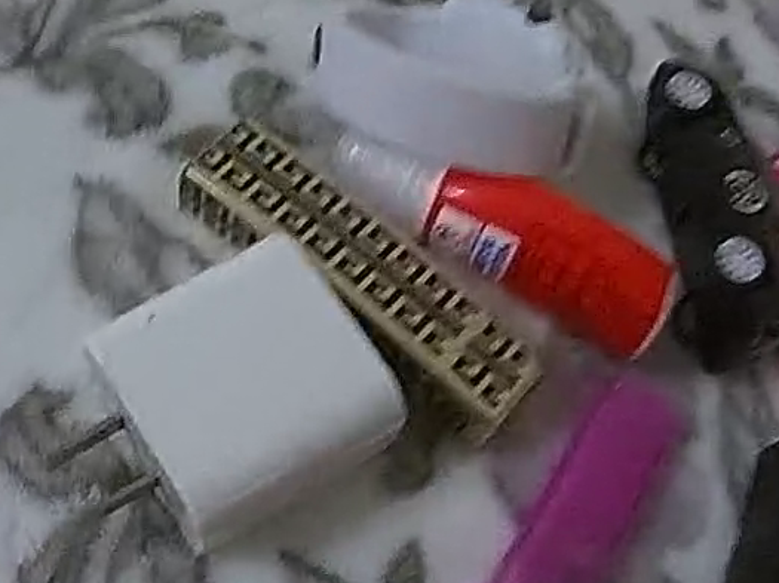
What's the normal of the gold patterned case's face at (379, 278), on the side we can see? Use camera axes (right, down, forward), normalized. (0.25, -0.49, -0.84)
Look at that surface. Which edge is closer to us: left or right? Left
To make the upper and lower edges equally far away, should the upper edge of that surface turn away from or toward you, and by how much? Turn it 31° toward me
